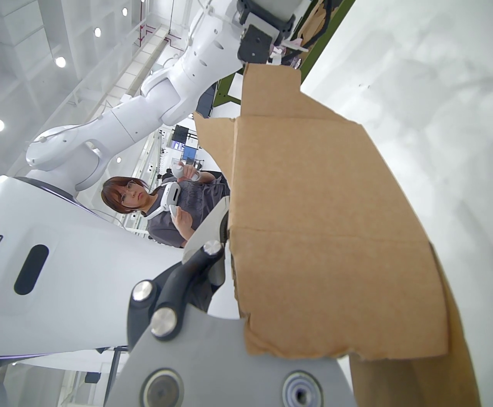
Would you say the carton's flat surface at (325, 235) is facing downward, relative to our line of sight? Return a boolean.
false

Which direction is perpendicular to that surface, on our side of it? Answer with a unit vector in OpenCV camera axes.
x=0.07, y=-0.56, z=-0.83

